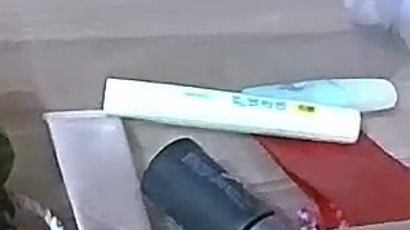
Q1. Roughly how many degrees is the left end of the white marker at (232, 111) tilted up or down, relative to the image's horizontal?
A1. 7° up

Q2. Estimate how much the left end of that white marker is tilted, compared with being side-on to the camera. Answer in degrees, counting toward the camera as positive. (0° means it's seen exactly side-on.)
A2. 5

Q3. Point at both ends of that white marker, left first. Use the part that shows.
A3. (103, 96) and (361, 127)

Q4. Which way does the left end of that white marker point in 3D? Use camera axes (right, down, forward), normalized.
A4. x=-0.99, y=-0.12, z=-0.05

